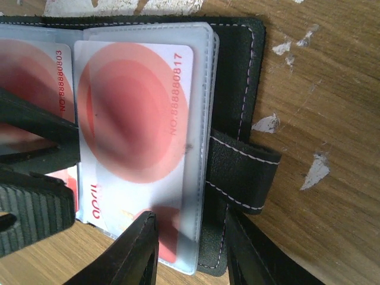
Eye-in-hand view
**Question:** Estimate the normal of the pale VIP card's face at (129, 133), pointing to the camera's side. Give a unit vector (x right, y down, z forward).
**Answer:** [-0.46, 0.23, -0.86]

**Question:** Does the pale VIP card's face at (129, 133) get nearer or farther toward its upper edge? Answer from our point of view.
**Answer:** Nearer

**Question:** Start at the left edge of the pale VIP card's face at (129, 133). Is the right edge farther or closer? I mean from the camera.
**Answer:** Closer

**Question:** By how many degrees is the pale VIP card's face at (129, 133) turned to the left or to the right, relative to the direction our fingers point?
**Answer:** 27° left

